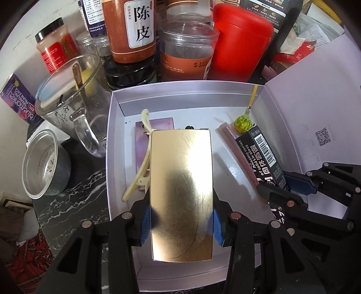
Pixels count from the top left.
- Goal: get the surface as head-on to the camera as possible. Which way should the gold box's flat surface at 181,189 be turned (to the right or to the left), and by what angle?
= turn it left by 2 degrees
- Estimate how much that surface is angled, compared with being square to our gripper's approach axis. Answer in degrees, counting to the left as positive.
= 0
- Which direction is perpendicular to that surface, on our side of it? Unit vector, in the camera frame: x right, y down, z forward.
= [0.02, -0.25, -0.97]
